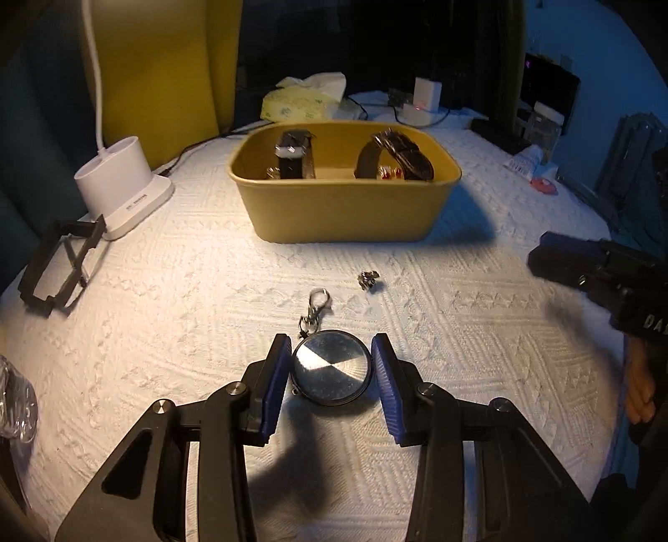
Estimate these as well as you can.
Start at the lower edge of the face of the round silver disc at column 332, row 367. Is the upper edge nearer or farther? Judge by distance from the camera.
Farther.
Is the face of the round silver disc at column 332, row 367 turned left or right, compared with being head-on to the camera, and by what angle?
Left by 6 degrees.
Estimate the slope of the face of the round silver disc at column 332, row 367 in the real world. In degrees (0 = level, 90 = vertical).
10 degrees.
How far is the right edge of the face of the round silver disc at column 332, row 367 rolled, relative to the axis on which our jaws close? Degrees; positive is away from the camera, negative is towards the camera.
-7
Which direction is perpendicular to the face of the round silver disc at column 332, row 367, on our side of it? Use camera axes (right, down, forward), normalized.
[-0.10, -0.52, -0.85]
